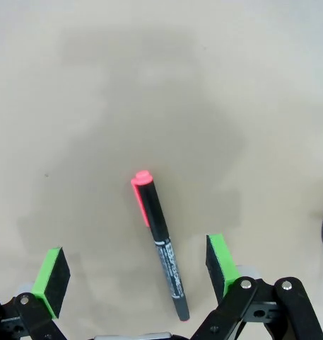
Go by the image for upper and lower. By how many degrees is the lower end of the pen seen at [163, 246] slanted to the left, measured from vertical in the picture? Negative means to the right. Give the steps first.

Ends: lower [186, 320]; upper [139, 171]
Result: -18

